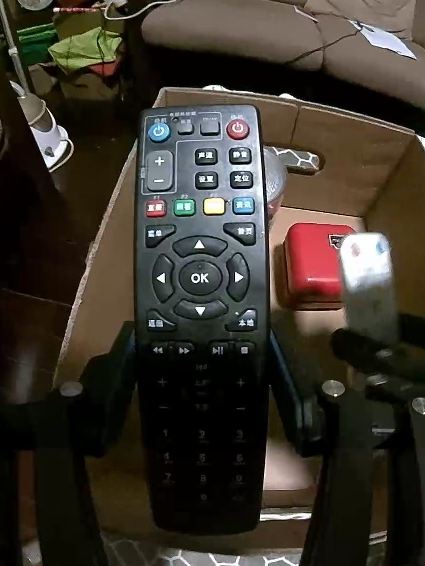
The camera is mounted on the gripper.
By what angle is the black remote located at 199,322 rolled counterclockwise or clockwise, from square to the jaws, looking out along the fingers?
Counterclockwise by 3 degrees.
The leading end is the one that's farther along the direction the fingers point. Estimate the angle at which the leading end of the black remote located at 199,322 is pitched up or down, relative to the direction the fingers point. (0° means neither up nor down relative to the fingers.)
Up by 68 degrees.
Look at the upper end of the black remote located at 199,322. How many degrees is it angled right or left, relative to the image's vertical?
Left by 2 degrees.
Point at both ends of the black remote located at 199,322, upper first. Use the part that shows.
191,105 and 209,534
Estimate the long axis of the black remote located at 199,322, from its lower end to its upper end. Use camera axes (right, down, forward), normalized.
(-0.04, -1.00, 0.02)
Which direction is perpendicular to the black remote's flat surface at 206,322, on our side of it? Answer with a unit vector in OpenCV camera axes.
(-0.02, -0.02, -1.00)
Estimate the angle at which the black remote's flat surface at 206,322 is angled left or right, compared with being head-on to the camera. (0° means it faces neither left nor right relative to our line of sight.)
Left by 3 degrees.
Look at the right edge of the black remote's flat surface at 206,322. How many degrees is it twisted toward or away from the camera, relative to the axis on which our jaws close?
Toward the camera by 4 degrees.
